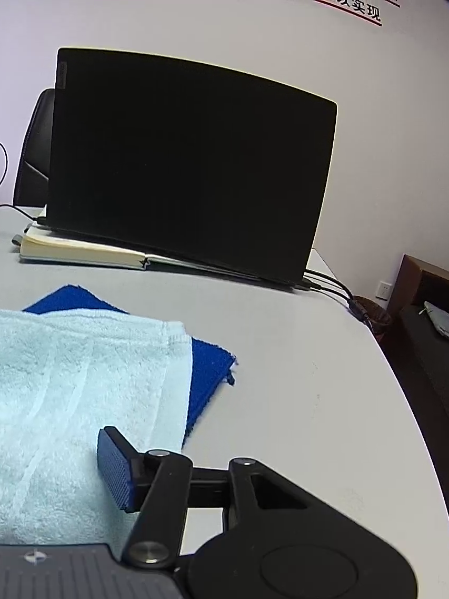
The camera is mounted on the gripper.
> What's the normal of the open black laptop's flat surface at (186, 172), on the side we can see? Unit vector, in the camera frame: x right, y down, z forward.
x=0.09, y=0.41, z=-0.91
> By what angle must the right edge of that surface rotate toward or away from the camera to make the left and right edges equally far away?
Turn it toward the camera by 1 degree.
